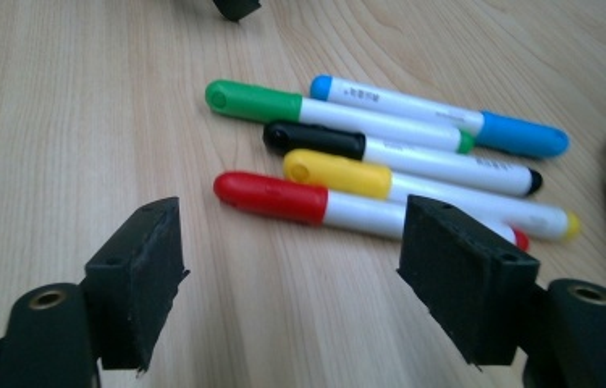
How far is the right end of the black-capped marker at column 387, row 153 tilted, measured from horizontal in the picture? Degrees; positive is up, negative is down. -12
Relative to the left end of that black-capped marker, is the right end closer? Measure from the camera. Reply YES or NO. NO
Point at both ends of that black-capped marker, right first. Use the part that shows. column 541, row 186 and column 264, row 127
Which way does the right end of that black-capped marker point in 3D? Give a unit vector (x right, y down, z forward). (0.97, 0.20, 0.15)
